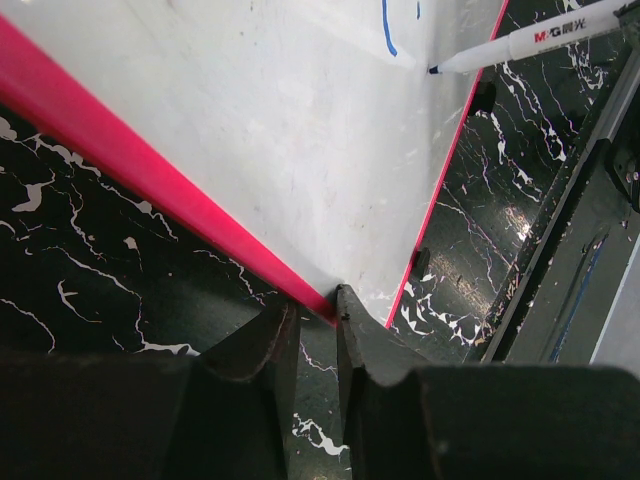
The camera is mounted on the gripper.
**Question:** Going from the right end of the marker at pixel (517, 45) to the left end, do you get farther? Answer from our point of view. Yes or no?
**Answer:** yes

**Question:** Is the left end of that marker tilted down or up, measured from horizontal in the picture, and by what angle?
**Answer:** down by 17°

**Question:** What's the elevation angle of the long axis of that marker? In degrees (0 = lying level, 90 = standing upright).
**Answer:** 79°

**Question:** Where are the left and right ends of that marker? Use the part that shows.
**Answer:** (429, 71) and (630, 10)

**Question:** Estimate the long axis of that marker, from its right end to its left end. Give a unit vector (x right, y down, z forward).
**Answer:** x=-0.60, y=-0.09, z=0.79

